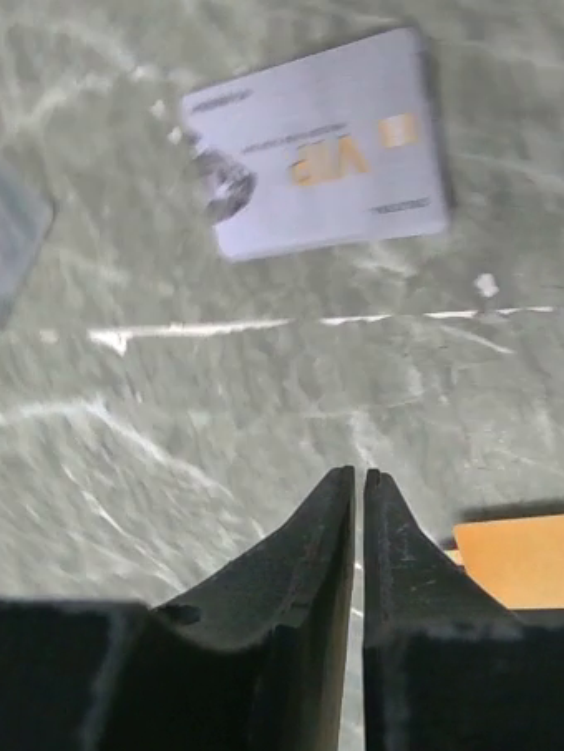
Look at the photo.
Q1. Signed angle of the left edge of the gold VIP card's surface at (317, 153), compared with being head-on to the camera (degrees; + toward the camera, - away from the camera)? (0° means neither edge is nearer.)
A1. -29

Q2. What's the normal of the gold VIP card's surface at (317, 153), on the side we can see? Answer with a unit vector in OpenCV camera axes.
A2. [-0.53, 0.33, -0.78]

